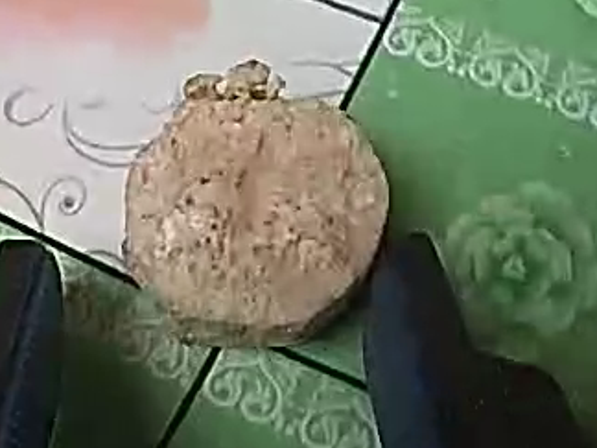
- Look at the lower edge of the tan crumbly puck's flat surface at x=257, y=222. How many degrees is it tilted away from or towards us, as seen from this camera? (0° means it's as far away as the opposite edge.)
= towards us by 12 deg
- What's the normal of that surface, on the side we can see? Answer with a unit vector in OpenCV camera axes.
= [0.01, -0.21, -0.98]
